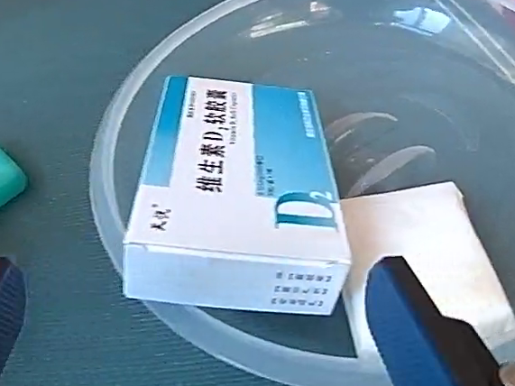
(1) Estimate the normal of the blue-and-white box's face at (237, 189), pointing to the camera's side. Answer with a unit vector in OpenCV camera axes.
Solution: x=0.15, y=-0.79, z=-0.60
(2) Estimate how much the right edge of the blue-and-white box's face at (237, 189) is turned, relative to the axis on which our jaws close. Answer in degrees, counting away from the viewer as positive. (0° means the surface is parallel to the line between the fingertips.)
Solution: 5
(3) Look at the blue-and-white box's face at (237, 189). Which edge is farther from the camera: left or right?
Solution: Right.
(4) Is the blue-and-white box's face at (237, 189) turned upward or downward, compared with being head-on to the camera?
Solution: Up.
